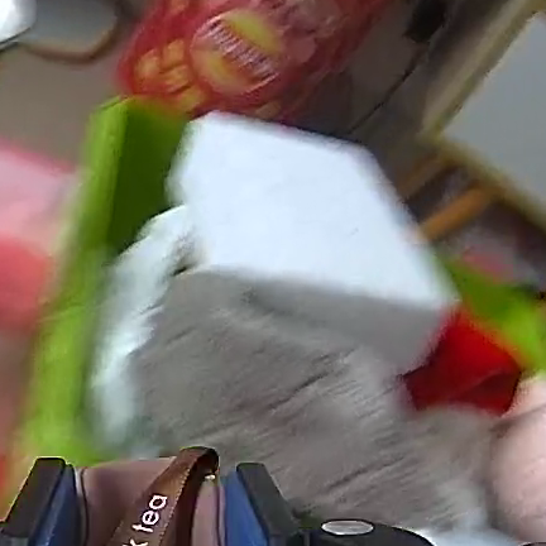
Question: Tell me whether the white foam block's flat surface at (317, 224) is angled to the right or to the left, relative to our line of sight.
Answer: To the right.

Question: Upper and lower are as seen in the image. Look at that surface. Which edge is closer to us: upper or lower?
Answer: The lower edge.

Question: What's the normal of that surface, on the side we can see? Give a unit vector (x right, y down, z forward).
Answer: [0.35, -0.78, -0.51]

